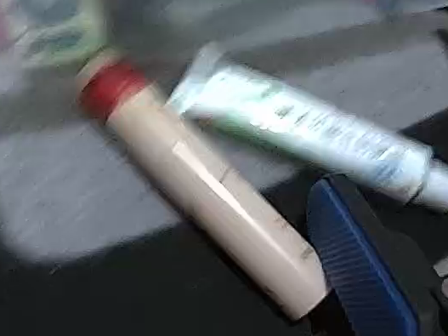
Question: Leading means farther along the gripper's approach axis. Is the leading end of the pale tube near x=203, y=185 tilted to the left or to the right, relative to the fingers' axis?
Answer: Left

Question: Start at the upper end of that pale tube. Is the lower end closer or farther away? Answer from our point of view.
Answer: Closer

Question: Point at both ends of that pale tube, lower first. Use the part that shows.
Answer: x=320, y=301 and x=87, y=65

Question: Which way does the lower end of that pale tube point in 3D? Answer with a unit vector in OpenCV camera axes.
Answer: (0.70, 0.69, -0.16)

